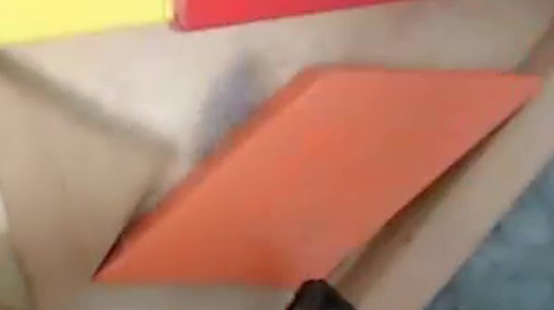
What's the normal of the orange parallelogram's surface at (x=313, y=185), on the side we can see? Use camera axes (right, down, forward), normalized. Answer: [0.34, 0.36, -0.87]
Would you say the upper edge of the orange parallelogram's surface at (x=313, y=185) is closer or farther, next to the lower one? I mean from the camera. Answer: Closer.
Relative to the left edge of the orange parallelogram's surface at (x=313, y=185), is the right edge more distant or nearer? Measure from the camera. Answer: More distant.
